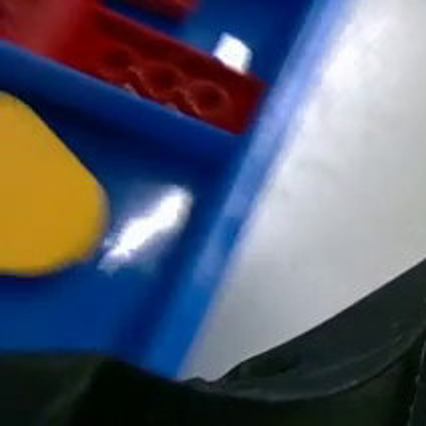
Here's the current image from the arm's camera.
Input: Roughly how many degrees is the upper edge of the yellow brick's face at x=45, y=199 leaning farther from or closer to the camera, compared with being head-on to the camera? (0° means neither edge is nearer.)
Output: Farther from the camera by 7°.
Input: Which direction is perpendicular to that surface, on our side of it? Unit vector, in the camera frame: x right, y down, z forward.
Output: (0.11, -0.11, -0.99)
